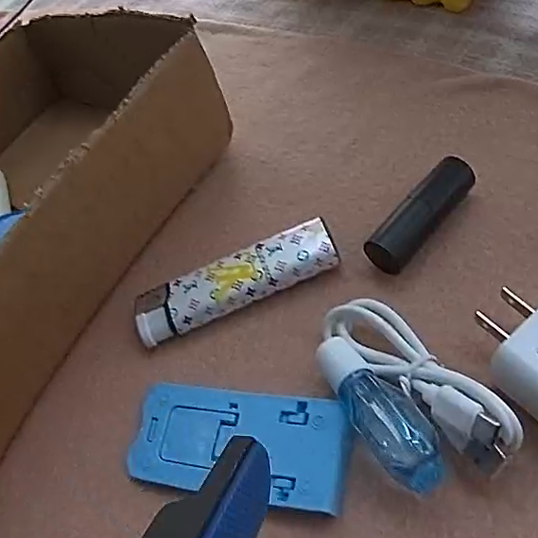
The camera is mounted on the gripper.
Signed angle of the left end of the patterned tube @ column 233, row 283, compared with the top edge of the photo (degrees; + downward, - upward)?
24
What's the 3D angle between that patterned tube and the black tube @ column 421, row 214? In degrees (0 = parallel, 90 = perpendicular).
30 deg
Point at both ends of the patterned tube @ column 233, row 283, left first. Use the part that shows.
column 135, row 328 and column 333, row 240
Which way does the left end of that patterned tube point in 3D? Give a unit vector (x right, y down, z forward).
x=-0.92, y=0.39, z=0.07
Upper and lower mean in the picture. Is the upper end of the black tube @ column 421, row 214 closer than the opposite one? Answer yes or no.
No
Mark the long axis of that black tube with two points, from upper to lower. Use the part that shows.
column 467, row 163 and column 374, row 267
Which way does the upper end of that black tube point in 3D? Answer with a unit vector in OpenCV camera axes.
x=0.66, y=-0.69, z=0.28
